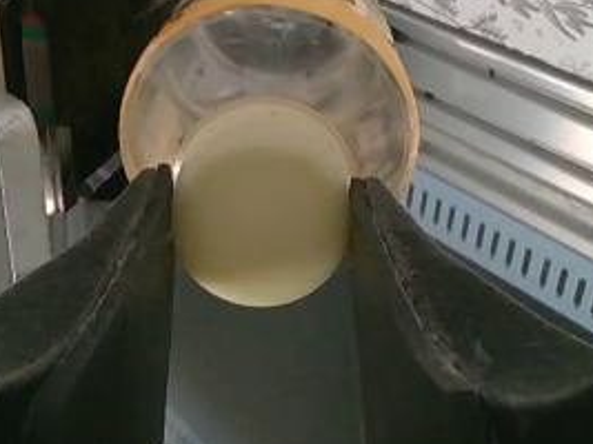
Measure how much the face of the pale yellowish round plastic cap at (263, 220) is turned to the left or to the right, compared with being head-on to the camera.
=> To the right by 3°
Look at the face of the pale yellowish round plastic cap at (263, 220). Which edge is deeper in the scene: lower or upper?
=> The lower edge
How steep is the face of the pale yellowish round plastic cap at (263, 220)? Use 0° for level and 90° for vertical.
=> 52°
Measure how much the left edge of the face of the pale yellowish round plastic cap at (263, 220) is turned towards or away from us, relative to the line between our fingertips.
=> Towards us by 4°
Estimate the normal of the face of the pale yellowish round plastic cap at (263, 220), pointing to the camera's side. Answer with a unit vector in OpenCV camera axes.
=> [0.09, 0.41, -0.91]
